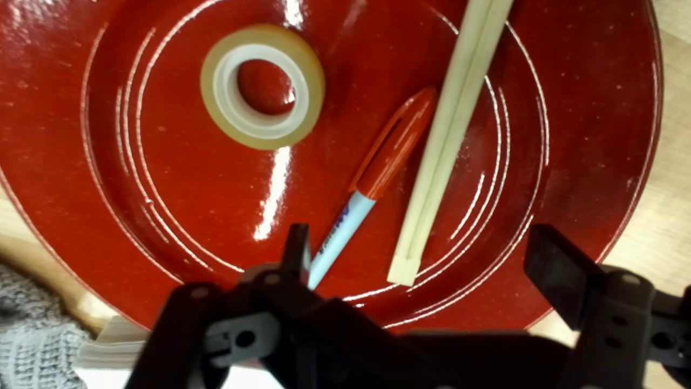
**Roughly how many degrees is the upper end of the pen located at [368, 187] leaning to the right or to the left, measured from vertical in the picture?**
31 degrees to the right.

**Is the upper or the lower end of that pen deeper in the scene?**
The lower end.

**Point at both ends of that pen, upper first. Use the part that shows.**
[429, 85] and [308, 287]

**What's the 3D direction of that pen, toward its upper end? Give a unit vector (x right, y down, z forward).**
x=0.44, y=-0.77, z=-0.45

